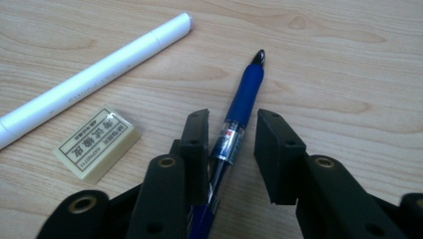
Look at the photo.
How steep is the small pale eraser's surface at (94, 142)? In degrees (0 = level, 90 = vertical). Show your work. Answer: Normal (right, down, forward): x=0.04, y=-0.42, z=-0.91
Up: x=0.00, y=-0.45, z=-0.89
Result: 3°
